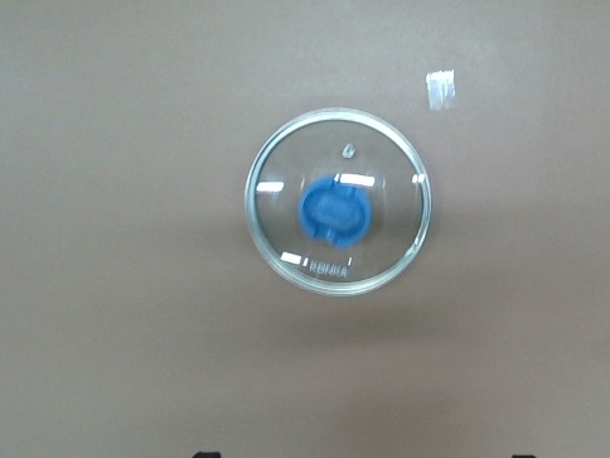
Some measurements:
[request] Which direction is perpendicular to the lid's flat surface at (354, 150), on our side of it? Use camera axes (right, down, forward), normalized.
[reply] (-0.13, 0.18, -0.97)
